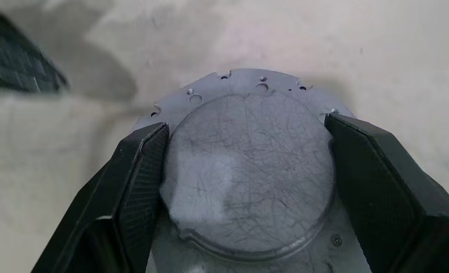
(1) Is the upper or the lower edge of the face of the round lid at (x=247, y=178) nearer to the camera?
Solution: lower
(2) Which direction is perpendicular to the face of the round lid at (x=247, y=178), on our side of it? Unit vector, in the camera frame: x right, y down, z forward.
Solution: (-0.04, -0.51, -0.86)
